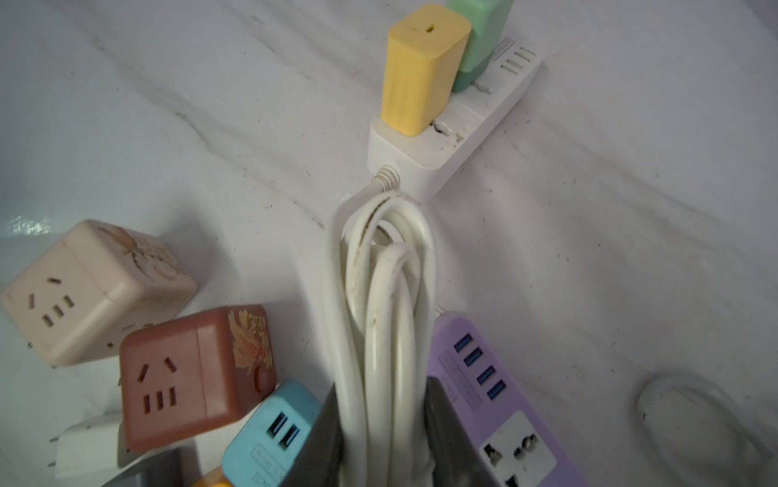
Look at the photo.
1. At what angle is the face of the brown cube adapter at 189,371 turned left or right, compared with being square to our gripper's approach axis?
3 deg right
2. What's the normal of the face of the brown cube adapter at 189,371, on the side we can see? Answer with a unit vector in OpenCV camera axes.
(0.05, -0.21, -0.98)
